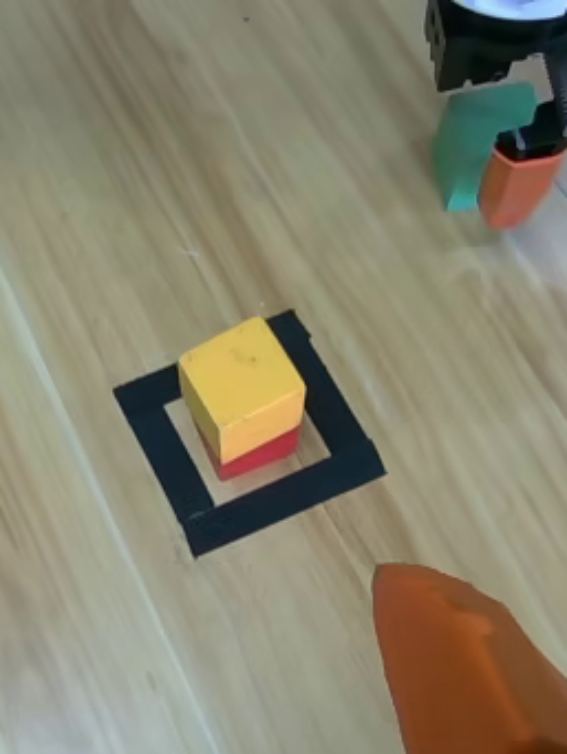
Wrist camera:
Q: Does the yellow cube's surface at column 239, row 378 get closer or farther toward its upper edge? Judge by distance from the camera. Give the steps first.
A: Normal (right, down, forward): (0.05, -0.44, -0.90)
Result: Farther
